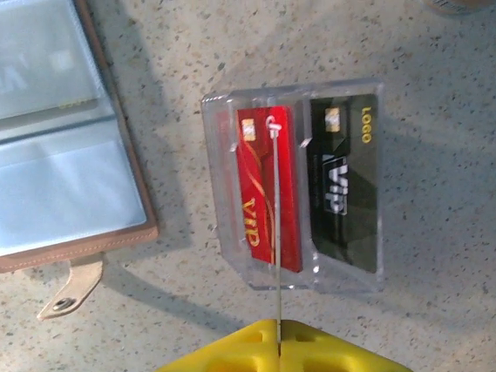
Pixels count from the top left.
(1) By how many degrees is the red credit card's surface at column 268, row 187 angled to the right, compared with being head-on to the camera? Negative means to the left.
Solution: -46
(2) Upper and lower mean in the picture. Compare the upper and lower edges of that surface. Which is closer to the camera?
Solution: upper
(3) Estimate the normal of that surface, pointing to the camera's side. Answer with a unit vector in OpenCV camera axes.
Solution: x=-0.74, y=0.22, z=-0.64
